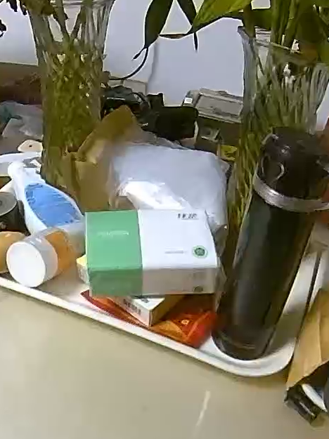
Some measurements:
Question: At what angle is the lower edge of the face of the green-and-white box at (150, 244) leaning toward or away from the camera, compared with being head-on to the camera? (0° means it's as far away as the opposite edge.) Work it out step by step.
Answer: Normal (right, down, forward): [0.03, -0.74, -0.67]
Result: 45° toward.

